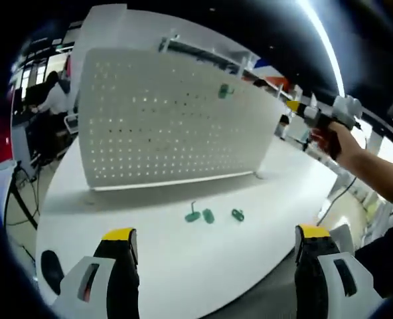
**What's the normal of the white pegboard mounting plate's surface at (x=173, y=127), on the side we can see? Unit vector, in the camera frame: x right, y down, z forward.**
x=0.43, y=0.51, z=-0.75

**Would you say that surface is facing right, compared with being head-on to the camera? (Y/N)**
Y

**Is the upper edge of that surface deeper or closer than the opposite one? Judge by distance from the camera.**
closer

